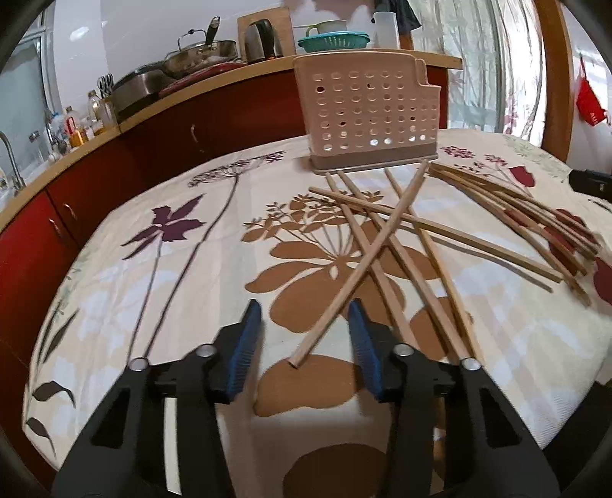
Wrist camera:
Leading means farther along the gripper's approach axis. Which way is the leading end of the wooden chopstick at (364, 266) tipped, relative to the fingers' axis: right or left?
Right.

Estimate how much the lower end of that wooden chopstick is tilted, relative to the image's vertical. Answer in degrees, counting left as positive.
34

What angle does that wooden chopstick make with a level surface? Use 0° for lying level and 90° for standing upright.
1 degree.

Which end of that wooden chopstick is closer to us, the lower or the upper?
Lower.

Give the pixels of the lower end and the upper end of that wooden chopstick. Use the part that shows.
(290, 364) and (427, 162)

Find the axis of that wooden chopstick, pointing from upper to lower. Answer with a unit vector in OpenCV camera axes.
(-0.59, 0.62, -0.52)

